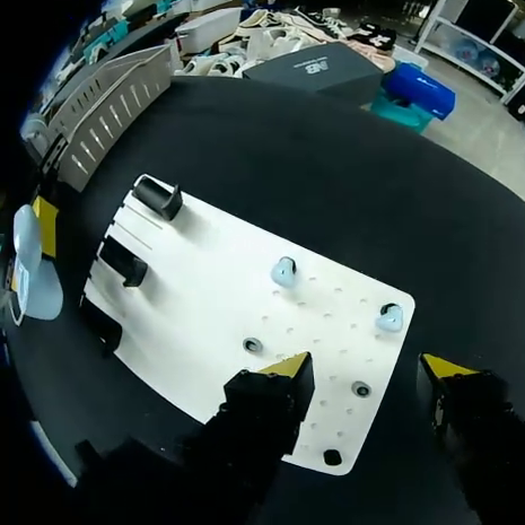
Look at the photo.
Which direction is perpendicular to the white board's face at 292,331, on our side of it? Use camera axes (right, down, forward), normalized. [-0.17, -0.28, -0.94]
